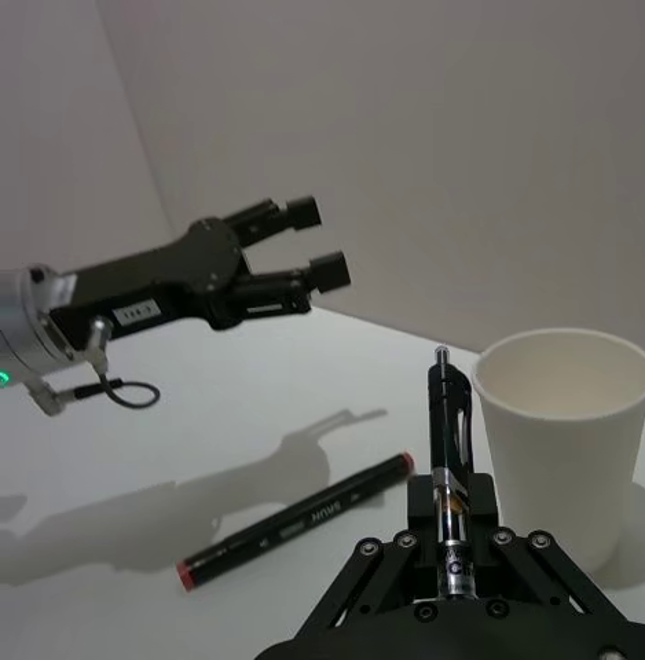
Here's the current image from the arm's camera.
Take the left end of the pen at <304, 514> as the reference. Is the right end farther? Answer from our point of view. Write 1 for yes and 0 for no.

1

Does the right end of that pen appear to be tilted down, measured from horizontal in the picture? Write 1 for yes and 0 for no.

0

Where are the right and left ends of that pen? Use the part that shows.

<412, 459> and <180, 578>

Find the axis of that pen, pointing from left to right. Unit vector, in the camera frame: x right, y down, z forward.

(0.89, -0.31, 0.33)

